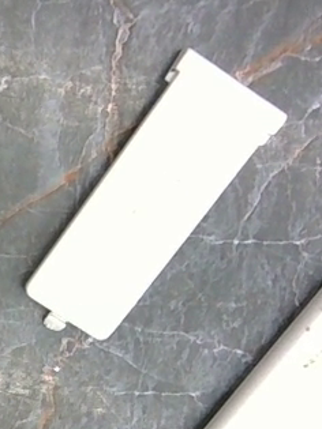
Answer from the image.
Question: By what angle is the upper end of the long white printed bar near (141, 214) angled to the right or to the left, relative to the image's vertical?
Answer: To the right by 36°

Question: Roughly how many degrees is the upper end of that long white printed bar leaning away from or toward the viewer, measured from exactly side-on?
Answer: Away from the viewer by 9°

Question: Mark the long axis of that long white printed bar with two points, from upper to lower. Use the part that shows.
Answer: (244, 74) and (56, 331)

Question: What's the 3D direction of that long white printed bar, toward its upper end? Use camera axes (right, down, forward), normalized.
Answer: x=0.54, y=-0.83, z=0.16

